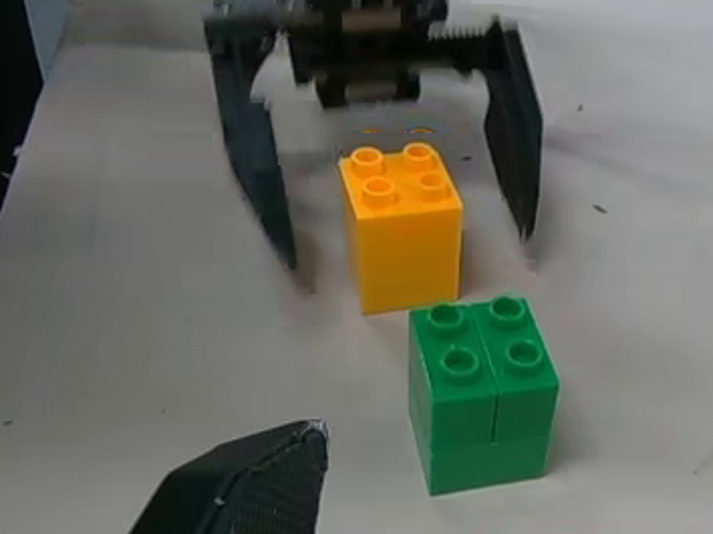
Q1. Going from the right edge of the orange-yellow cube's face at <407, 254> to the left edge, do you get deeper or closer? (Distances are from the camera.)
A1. closer

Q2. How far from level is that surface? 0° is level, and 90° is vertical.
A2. 89 degrees

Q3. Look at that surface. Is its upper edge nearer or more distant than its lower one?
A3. nearer

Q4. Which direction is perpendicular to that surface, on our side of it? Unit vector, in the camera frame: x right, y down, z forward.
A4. (0.17, 0.61, -0.77)

